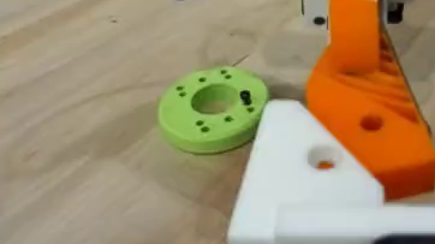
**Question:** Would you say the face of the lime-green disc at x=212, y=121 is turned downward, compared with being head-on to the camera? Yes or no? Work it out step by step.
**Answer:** Normal (right, down, forward): x=-0.18, y=-0.68, z=-0.71
Result: No.

